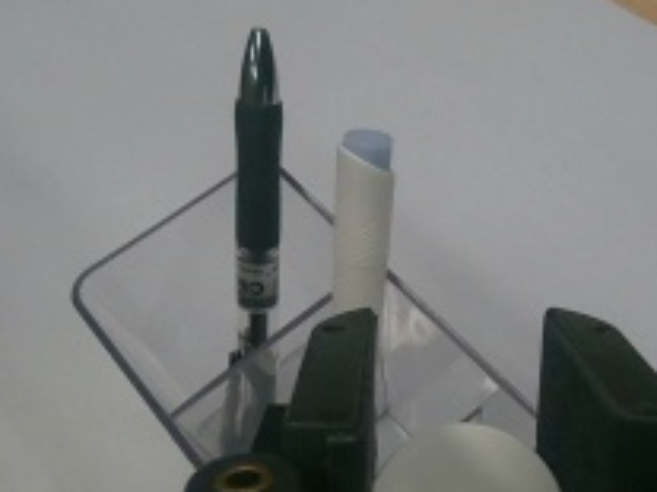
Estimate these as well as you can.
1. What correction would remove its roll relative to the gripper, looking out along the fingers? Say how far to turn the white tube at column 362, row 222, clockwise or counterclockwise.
turn it 4 degrees CCW
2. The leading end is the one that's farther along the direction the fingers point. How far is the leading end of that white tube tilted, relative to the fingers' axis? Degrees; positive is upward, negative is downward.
-72
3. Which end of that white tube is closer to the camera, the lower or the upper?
upper
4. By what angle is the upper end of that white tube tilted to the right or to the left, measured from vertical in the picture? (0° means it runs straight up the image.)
3 degrees right
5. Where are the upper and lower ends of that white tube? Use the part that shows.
column 367, row 130 and column 357, row 311
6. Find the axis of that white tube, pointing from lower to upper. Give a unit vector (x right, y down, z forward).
x=0.03, y=-0.87, z=-0.49
